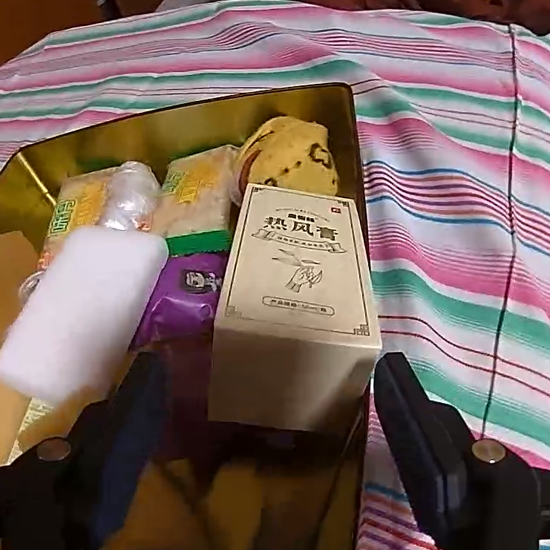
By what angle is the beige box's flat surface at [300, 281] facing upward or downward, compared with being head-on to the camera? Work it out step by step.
Normal (right, down, forward): [0.08, -0.75, -0.65]
Result: upward by 49°

